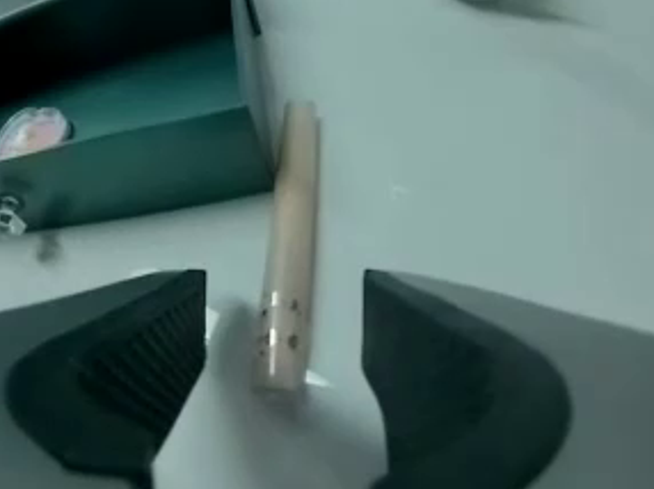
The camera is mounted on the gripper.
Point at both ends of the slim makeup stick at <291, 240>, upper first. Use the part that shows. <301, 101> and <279, 392>
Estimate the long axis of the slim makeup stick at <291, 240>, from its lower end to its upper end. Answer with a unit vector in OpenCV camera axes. [0.02, -0.93, 0.37]
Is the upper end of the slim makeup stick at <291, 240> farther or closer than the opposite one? farther
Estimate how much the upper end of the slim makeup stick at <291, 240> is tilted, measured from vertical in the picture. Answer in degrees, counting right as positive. 4
